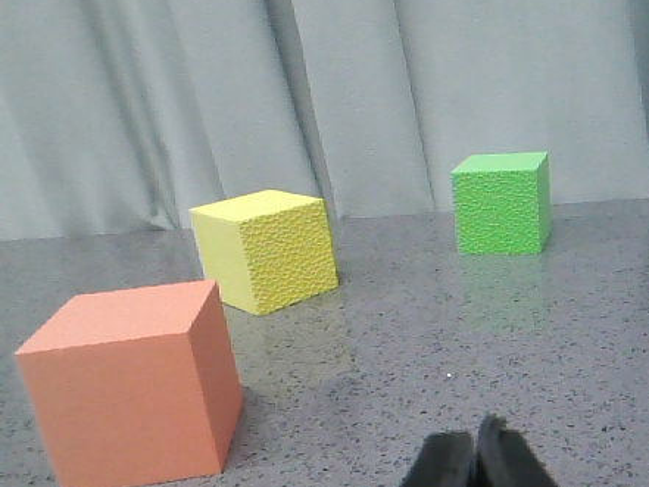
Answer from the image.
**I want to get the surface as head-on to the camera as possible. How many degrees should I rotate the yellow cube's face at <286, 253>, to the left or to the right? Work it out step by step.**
Normal (right, down, forward): (0.56, 0.15, -0.81)
Result: turn it left by 32 degrees

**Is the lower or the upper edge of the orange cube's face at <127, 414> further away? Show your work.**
Normal (right, down, forward): (-0.02, 0.29, -0.96)
Result: lower

